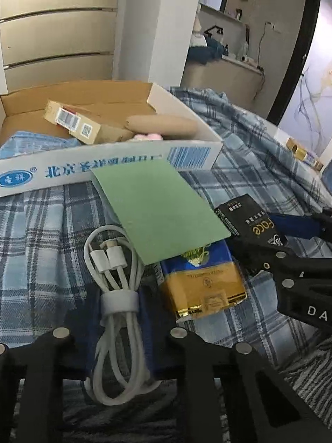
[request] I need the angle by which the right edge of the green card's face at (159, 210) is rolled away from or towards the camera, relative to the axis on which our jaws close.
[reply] away by 5 deg
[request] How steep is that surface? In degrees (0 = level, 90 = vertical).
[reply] 2 deg
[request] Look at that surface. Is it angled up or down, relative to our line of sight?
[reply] up
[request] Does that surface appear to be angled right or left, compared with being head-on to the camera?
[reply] right
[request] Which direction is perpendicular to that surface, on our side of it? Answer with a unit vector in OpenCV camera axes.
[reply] [0.27, -0.64, -0.72]
